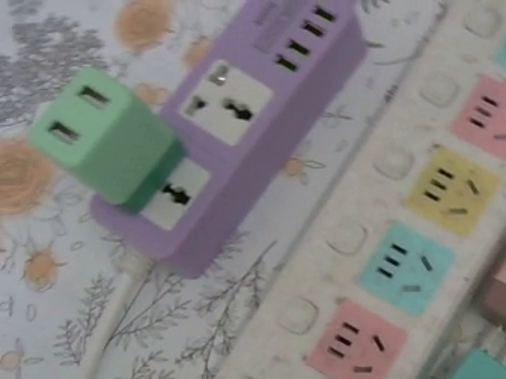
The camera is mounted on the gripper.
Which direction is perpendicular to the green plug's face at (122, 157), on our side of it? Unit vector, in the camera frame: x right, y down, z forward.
[0.73, 0.45, -0.52]
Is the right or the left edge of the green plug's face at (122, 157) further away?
The right edge
